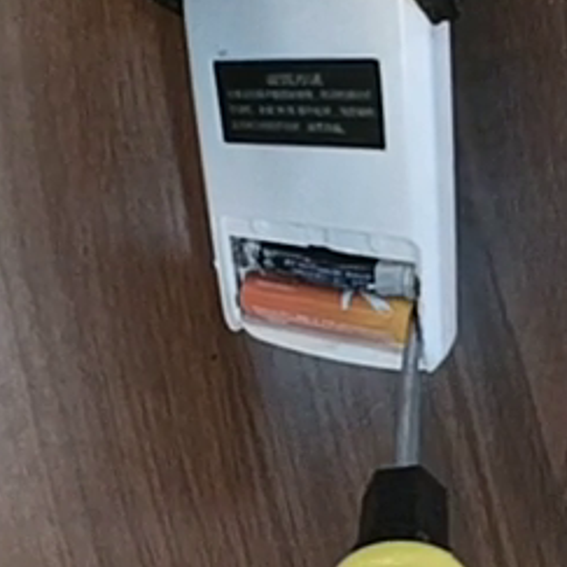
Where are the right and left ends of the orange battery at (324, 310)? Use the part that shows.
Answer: (410, 327) and (239, 293)
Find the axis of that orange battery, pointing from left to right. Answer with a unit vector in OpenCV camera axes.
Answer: x=0.87, y=0.16, z=-0.47
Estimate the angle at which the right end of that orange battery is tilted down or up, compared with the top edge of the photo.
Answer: 11° down
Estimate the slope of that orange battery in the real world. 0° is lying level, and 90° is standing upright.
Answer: 37°
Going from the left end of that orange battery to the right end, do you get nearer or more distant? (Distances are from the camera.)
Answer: Nearer
